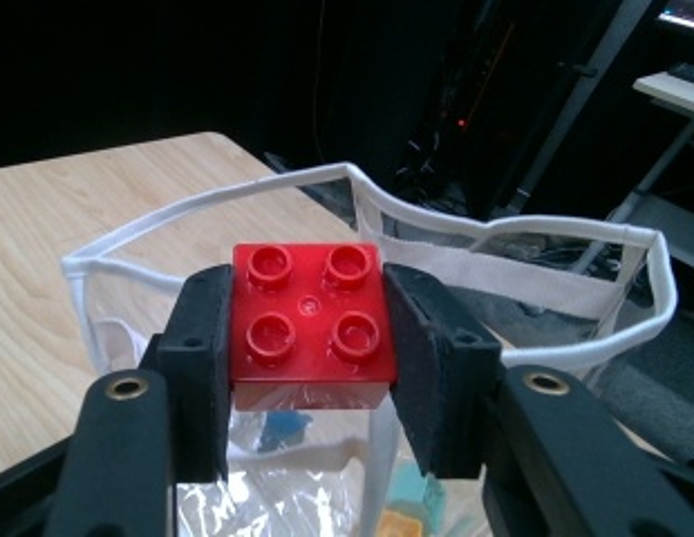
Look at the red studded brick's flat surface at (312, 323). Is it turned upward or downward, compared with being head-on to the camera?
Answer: Up
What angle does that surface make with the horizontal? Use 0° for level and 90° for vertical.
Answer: 22 deg
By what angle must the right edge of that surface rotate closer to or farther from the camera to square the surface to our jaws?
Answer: Turn it 1 deg farther from the camera
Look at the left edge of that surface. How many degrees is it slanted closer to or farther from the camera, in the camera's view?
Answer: 5 deg closer
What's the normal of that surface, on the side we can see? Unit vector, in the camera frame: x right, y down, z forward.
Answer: (0.13, -0.54, -0.83)
